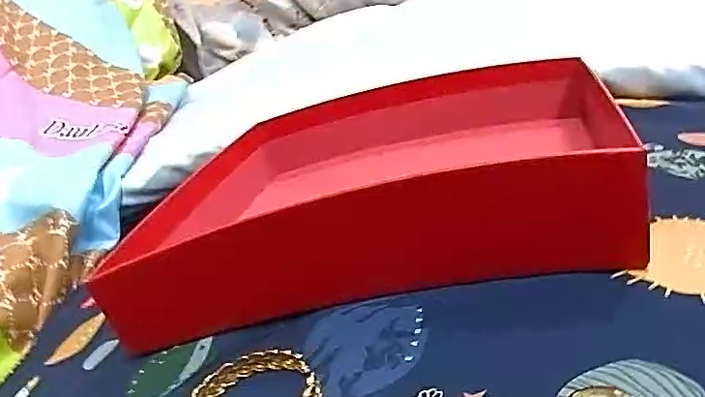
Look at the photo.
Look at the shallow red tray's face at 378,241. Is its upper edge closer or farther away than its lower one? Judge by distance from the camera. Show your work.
Normal (right, down, forward): (-0.20, 0.42, -0.89)
Result: Closer
